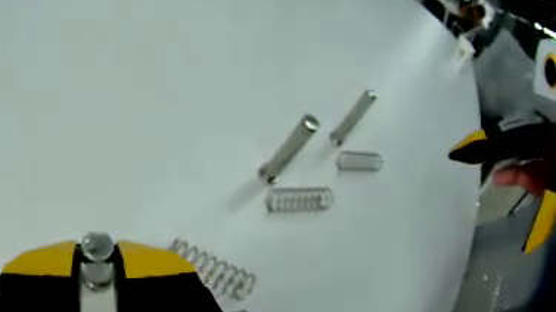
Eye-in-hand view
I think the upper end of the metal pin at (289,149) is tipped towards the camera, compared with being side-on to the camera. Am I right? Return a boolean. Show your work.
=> Ends: upper (314,117); lower (262,179)
Axis, lower to upper (right, down, forward): x=0.50, y=-0.55, z=-0.68
Result: True
